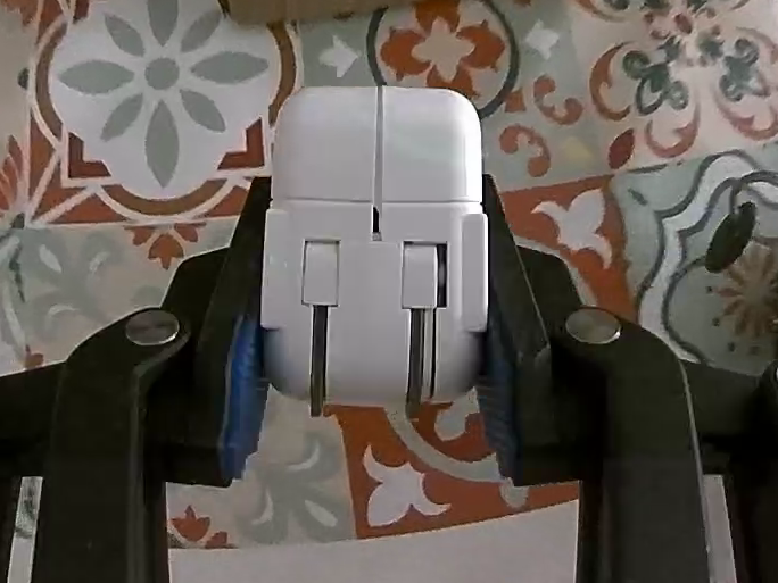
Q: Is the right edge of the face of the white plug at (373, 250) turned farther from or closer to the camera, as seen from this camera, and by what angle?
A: 1 degree farther
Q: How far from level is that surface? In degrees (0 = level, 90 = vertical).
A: 7 degrees
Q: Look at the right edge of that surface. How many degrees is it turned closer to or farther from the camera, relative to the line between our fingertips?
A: 0 degrees
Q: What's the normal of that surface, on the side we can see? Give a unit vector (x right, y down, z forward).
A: [0.04, 0.02, -1.00]
